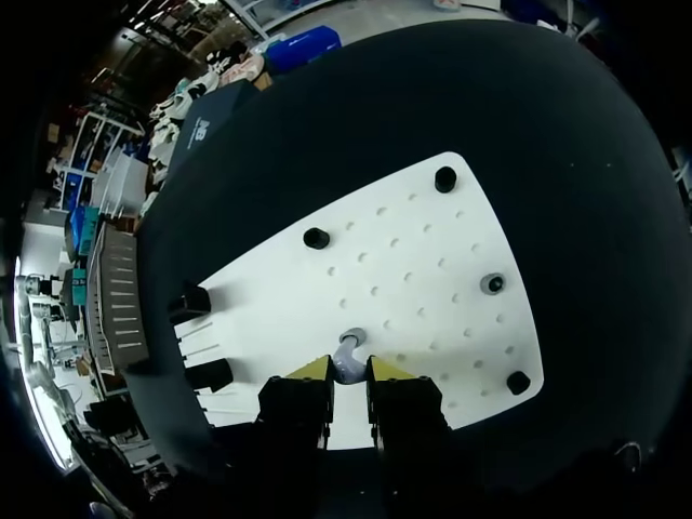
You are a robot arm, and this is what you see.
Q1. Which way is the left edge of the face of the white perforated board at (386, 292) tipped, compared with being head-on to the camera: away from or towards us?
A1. Away

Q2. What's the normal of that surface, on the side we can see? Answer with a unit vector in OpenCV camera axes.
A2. x=-0.33, y=-0.09, z=-0.94

